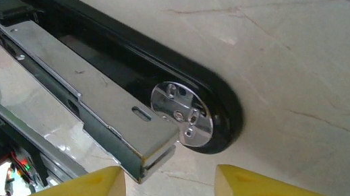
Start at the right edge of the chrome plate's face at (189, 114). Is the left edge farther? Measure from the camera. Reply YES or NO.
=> YES
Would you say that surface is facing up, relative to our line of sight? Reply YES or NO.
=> NO
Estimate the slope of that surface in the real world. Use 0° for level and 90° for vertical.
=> 1 degree
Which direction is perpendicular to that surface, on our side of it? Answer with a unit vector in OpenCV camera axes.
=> (-0.59, 0.48, -0.65)
